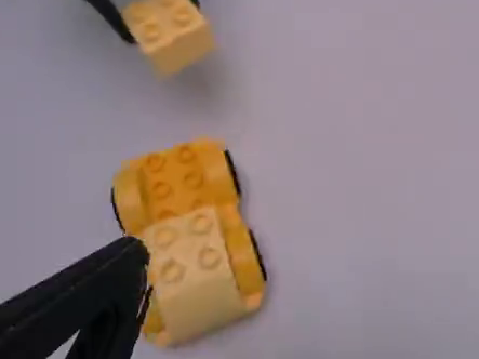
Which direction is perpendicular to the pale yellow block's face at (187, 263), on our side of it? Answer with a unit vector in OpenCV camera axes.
[-0.07, -0.35, -0.93]

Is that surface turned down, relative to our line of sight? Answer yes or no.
no

